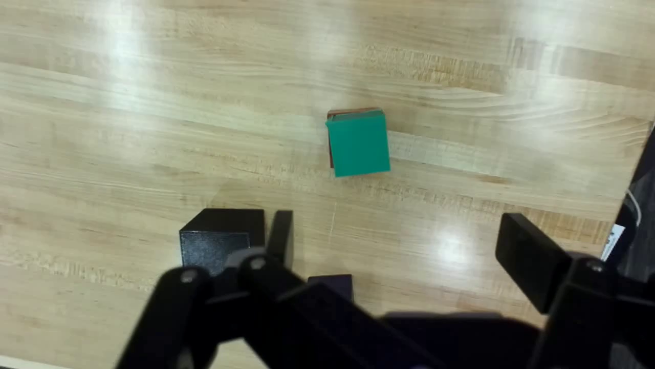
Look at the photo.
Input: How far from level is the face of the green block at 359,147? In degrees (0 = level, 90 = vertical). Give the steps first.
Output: Normal (right, down, forward): (-0.09, 0.28, -0.96)
Up: (-0.07, 0.25, -0.97)
Result: 2 deg
